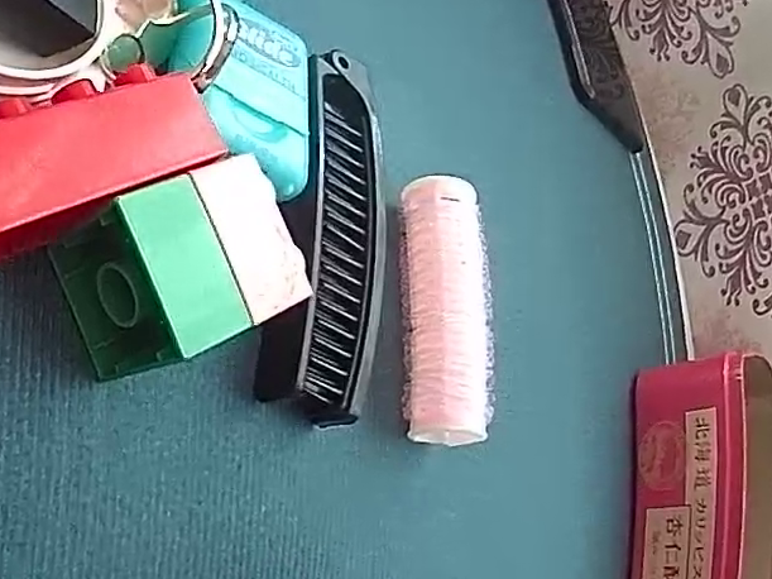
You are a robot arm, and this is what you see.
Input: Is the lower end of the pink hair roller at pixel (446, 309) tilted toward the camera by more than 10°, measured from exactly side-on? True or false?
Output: true
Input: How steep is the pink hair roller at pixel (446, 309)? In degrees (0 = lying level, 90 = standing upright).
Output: 0°
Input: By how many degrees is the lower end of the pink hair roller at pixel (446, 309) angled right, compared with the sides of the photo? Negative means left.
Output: 2
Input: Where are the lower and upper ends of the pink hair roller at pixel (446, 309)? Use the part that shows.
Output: (445, 444) and (436, 175)
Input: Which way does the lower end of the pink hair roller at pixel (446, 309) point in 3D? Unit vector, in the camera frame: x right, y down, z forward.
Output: (0.01, 0.94, -0.33)
